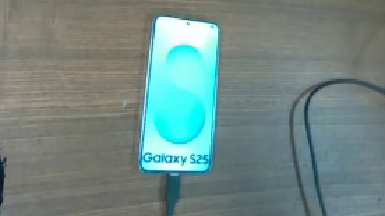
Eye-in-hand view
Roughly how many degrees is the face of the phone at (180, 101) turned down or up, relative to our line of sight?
1 deg up.
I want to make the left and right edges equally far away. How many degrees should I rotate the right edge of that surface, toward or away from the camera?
Turn it 18 deg toward the camera.
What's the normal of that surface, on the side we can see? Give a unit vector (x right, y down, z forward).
x=0.33, y=0.00, z=-0.94
